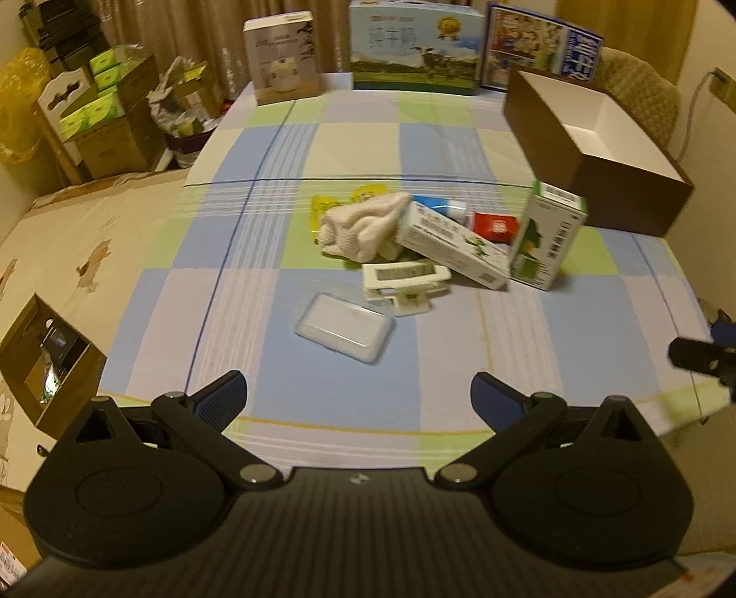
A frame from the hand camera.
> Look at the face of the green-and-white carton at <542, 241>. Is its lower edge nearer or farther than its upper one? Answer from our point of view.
farther
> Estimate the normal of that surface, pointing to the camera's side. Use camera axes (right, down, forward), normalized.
x=-0.41, y=0.72, z=-0.56
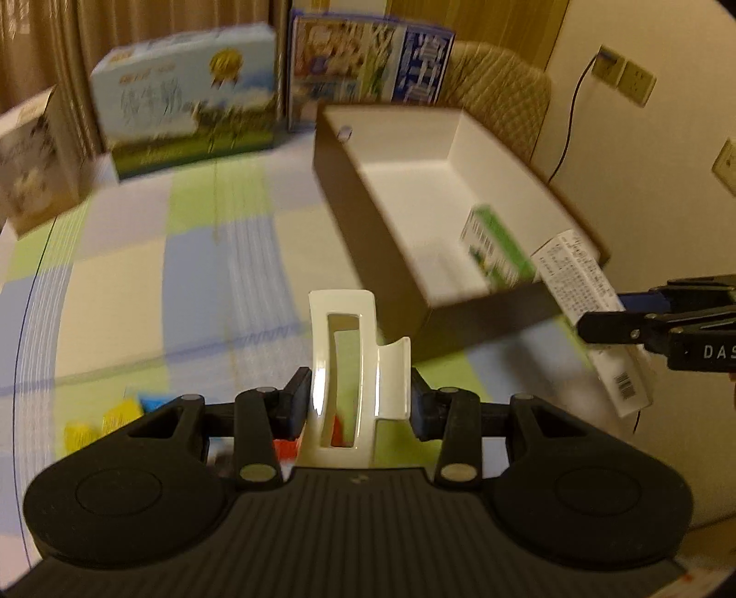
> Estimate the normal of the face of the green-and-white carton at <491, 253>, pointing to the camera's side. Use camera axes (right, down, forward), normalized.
x=-0.95, y=0.17, z=-0.27
